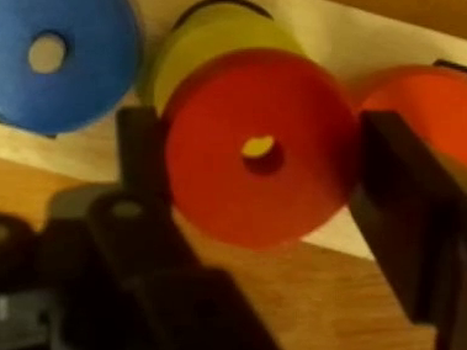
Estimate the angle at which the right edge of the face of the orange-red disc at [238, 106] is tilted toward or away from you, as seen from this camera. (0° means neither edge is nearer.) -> Away from me by 13°
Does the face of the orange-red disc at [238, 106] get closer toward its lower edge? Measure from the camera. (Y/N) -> N
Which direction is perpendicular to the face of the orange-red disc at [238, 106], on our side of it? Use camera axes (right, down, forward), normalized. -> (0.22, 0.24, -0.94)
